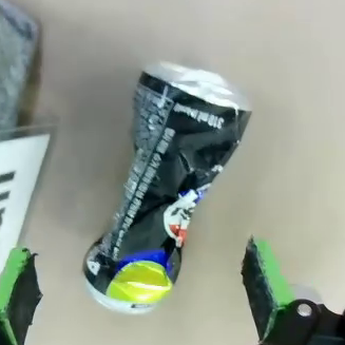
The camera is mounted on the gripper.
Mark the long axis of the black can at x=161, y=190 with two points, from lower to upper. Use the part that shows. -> x=117, y=311 and x=202, y=69
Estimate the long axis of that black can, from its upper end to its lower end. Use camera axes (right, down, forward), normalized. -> [-0.30, 0.85, 0.43]
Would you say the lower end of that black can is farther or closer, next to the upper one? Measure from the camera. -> Farther.
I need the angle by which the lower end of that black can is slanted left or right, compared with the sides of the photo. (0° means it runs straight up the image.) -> Left by 19°.
